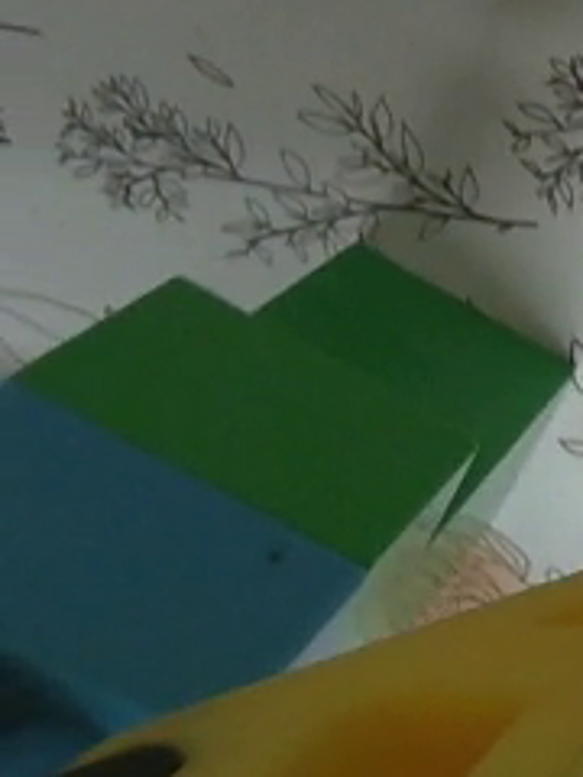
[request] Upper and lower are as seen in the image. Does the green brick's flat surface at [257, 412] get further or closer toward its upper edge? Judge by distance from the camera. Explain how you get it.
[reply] Normal (right, down, forward): x=0.12, y=-0.65, z=-0.75
Result: Further.
